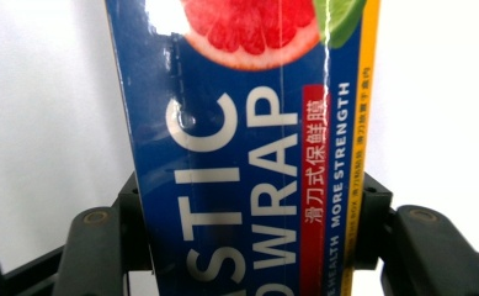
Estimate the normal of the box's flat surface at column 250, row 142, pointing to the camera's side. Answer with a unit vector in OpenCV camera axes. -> [0.07, 0.30, -0.95]
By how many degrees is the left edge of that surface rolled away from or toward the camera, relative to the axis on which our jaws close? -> 0°
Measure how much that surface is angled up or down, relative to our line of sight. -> 16° down
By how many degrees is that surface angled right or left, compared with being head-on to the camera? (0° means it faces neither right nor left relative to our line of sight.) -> 7° right
